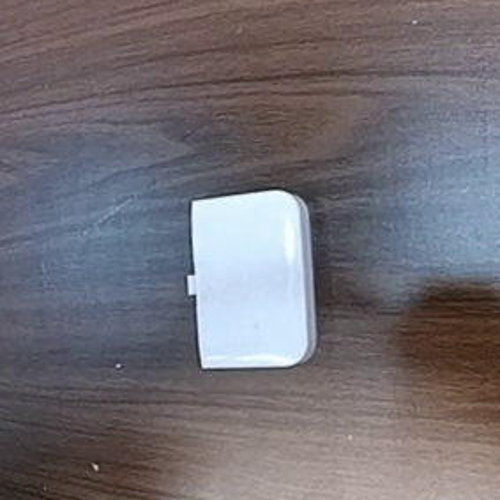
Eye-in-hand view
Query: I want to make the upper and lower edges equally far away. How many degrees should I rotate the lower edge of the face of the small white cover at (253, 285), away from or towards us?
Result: 0 deg
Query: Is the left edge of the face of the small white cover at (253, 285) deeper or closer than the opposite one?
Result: Deeper
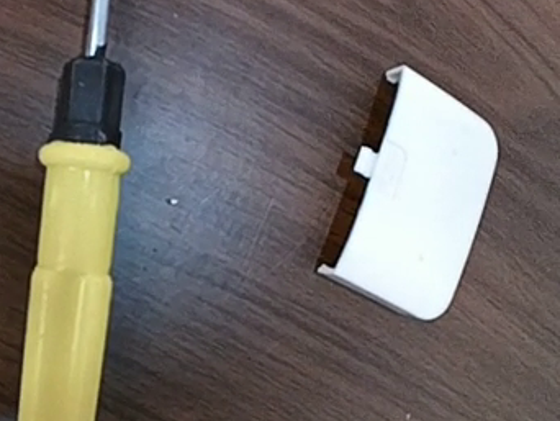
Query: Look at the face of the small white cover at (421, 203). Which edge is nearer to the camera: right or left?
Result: Left
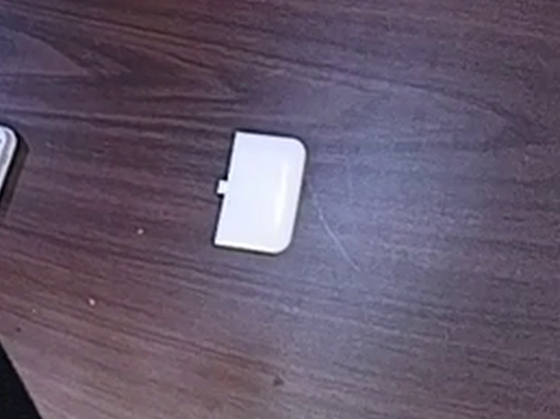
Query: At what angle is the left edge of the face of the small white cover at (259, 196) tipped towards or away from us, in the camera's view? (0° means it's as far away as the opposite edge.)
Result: Away by 3 deg
